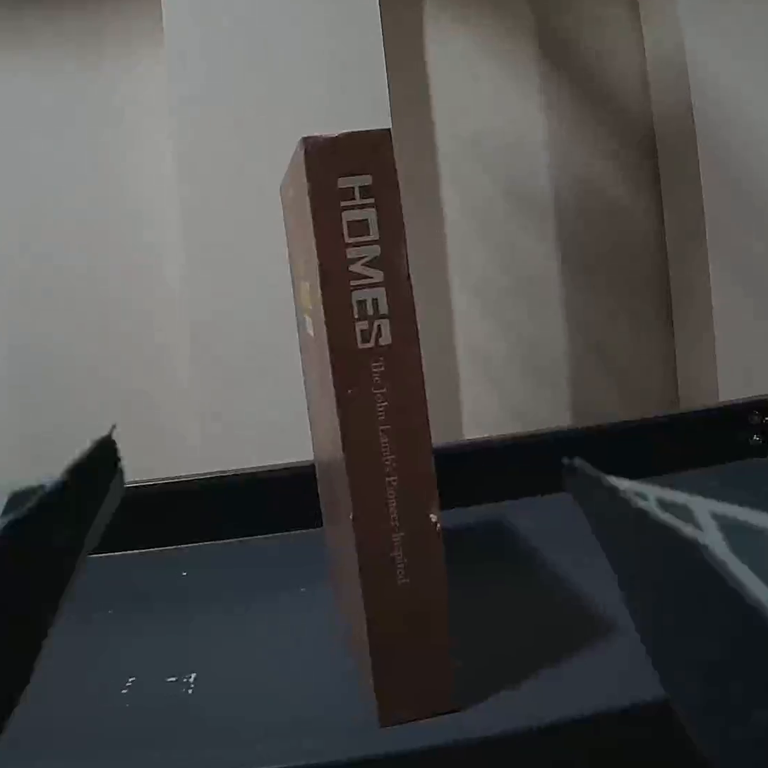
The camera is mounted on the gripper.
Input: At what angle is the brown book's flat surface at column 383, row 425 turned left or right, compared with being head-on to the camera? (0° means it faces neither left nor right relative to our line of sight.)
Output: right by 12°
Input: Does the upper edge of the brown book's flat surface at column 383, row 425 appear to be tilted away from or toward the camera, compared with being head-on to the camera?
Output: toward
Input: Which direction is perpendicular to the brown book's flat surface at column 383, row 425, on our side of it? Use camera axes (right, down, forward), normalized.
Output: x=0.21, y=0.16, z=-0.97
